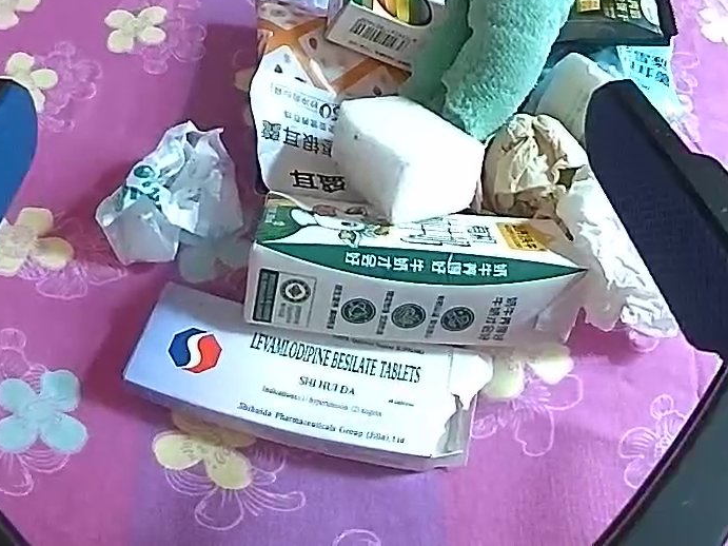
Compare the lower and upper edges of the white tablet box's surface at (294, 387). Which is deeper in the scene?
upper

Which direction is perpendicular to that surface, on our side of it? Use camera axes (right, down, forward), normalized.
[0.12, -0.44, -0.89]

